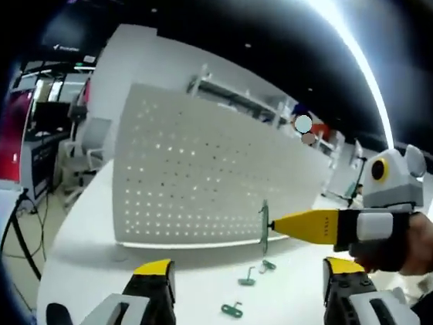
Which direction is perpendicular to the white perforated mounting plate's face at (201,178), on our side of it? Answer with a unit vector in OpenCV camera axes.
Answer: x=0.37, y=0.25, z=-0.90
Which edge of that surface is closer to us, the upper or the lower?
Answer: the upper edge
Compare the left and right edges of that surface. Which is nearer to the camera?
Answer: the left edge
